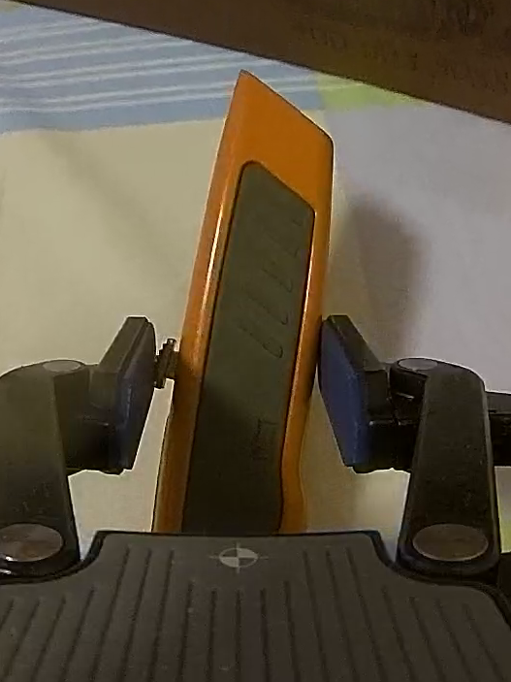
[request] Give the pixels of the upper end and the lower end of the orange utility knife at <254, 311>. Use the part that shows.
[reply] <300, 81> and <204, 539>
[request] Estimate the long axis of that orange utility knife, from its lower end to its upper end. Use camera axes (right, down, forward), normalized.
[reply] [0.19, -0.93, 0.31]
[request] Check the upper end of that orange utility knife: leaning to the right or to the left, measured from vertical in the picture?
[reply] right
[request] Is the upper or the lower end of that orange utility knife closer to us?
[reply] lower
